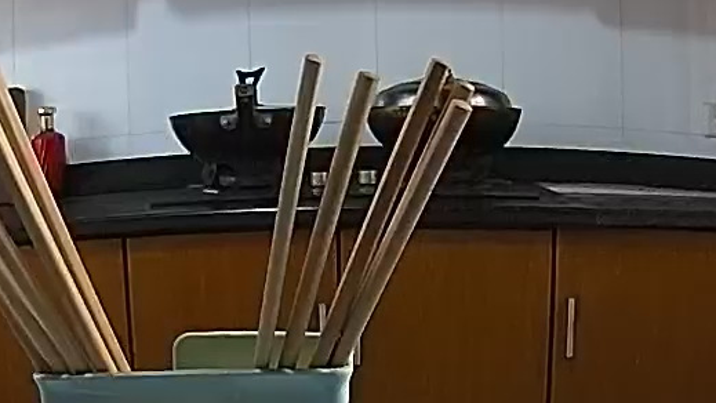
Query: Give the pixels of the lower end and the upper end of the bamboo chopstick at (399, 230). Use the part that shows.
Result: (334, 369) and (465, 94)
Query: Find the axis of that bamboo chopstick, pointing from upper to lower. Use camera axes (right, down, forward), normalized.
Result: (-0.37, 0.85, 0.37)
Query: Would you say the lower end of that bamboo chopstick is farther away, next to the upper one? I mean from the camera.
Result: Yes.
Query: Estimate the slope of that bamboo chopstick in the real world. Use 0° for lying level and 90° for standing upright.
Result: 60 degrees.
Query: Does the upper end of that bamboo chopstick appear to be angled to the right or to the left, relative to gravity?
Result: Right.
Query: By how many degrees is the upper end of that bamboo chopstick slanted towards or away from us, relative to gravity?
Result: Towards by 20 degrees.
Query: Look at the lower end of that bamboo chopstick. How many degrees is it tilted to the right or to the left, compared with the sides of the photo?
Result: Left by 26 degrees.
